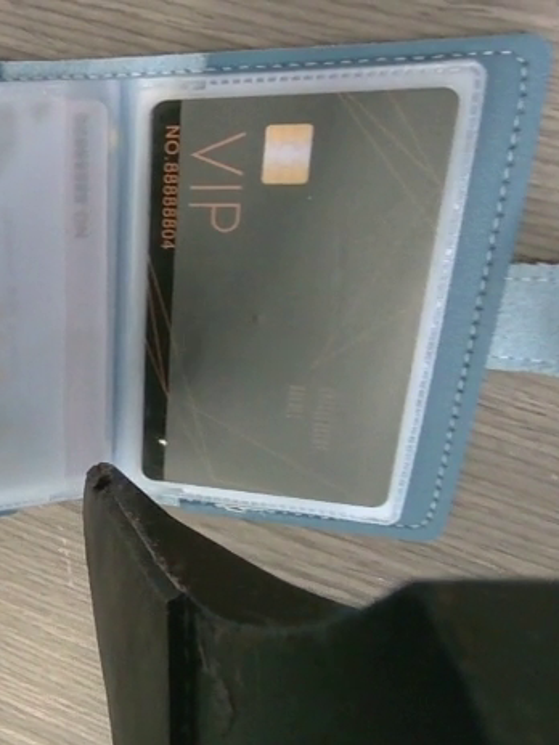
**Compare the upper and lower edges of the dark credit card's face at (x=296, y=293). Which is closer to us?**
upper

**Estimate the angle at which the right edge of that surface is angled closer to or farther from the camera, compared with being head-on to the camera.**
farther by 5 degrees

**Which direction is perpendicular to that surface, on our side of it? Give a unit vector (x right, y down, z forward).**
x=0.07, y=0.35, z=-0.93

